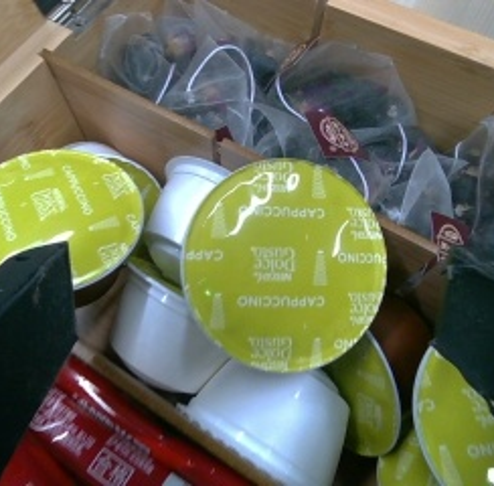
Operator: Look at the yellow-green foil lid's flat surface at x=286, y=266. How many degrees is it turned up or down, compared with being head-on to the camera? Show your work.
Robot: Normal (right, down, forward): [0.22, -0.07, -0.97]
Result: Up by 1 degree
